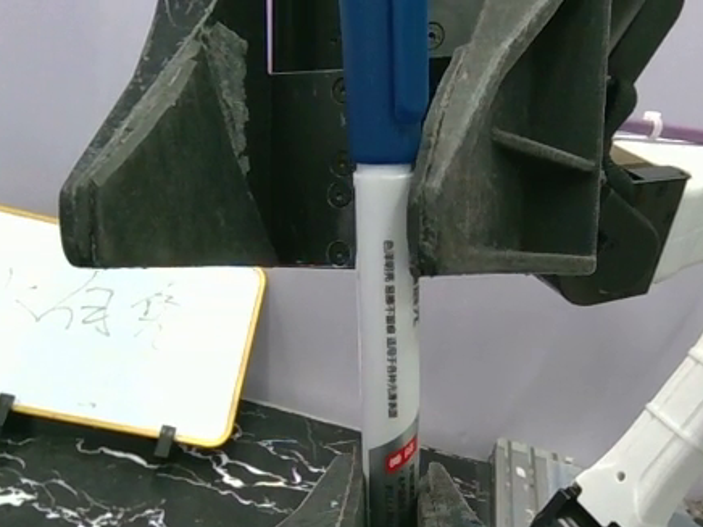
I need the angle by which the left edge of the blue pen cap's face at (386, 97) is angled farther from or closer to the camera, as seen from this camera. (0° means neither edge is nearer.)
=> closer by 3°
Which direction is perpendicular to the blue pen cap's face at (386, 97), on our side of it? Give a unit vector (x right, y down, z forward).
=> [0.00, 0.24, -0.97]
